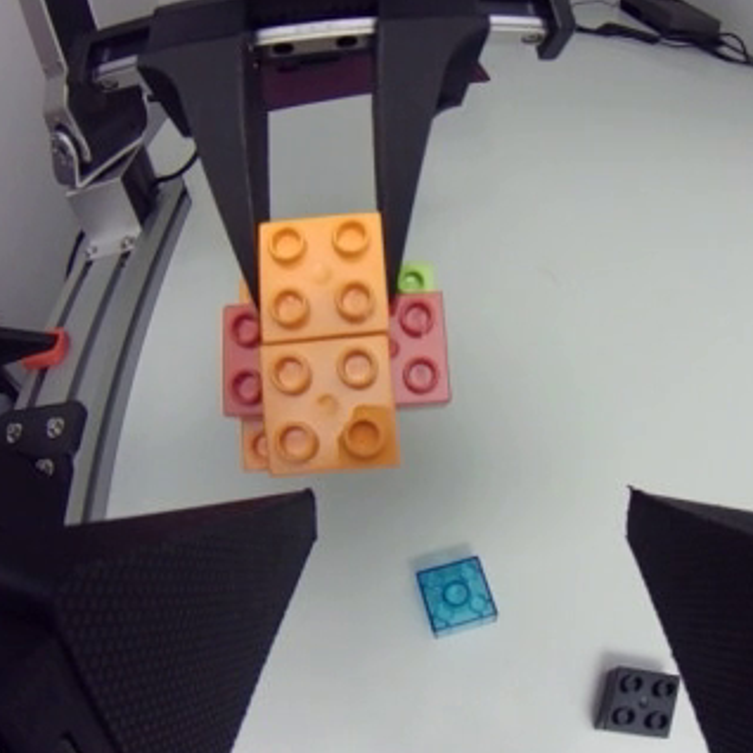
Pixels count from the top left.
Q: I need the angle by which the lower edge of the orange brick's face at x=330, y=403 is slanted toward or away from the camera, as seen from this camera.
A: Toward by 3 degrees
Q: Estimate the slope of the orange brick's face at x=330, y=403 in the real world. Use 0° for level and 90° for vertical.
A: 32 degrees
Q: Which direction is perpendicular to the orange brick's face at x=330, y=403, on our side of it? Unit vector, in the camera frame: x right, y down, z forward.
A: x=-0.03, y=-0.11, z=-0.99
